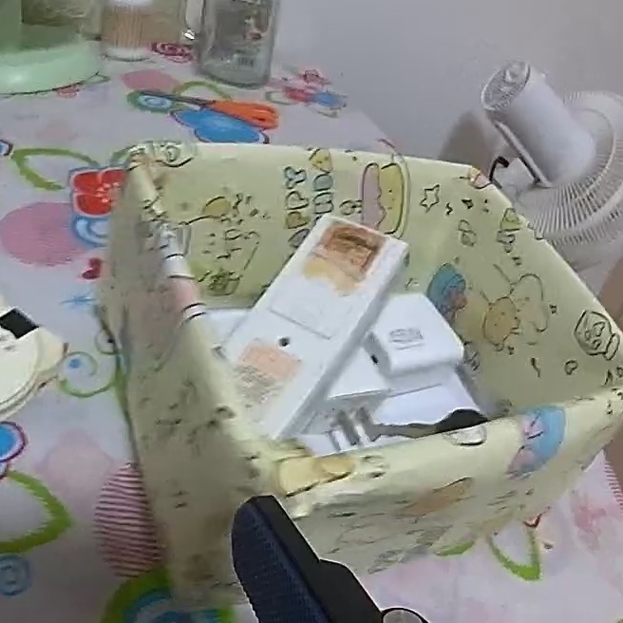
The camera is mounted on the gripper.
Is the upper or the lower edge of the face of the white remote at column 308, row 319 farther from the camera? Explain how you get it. Normal (right, down, forward): x=-0.09, y=-0.56, z=-0.82
Result: Upper
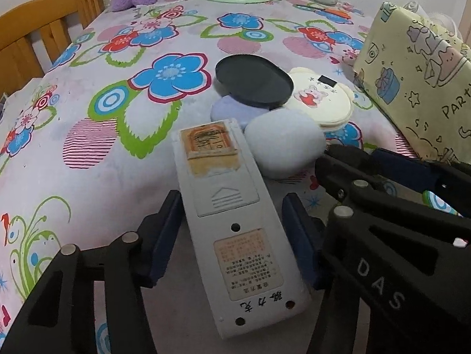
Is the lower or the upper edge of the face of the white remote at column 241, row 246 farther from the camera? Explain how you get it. Normal (right, down, forward): x=0.01, y=-0.48, z=-0.88
Result: Upper
